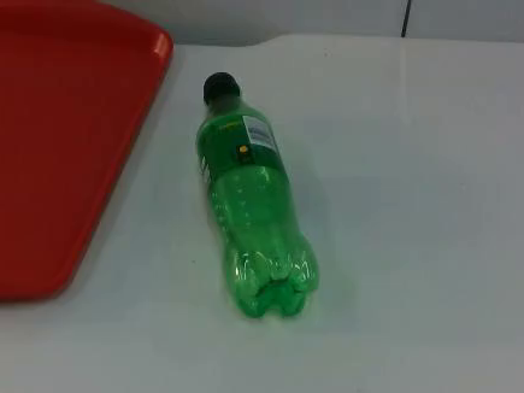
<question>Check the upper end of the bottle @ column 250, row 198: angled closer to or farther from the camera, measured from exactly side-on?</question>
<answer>Farther from the camera.</answer>
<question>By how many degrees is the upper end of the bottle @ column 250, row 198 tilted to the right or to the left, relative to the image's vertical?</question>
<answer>To the left by 14 degrees.</answer>
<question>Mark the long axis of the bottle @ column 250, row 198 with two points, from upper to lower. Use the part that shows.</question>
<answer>column 219, row 72 and column 281, row 318</answer>
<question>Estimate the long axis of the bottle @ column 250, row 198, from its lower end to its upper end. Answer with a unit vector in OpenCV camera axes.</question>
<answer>(-0.20, -0.74, 0.64)</answer>
